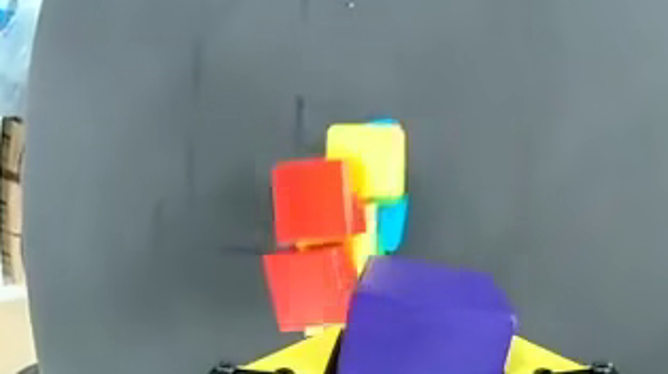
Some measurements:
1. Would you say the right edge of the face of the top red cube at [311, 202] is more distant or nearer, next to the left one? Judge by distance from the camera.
nearer
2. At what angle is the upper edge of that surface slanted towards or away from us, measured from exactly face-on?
3 degrees towards us
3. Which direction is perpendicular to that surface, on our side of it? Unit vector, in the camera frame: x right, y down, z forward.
x=-0.25, y=0.02, z=-0.97
